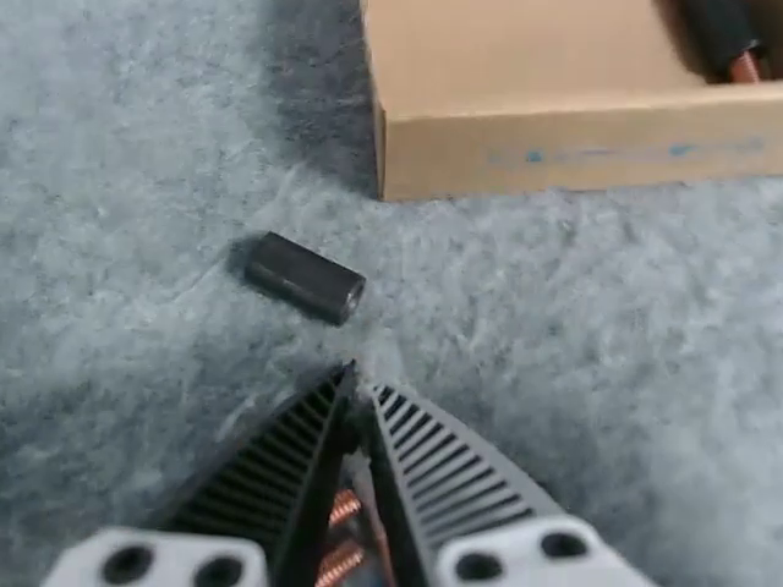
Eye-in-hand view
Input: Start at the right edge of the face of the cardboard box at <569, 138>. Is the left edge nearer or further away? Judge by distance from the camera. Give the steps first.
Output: Normal (right, down, forward): [0.10, 0.95, -0.30]
Result: Nearer.
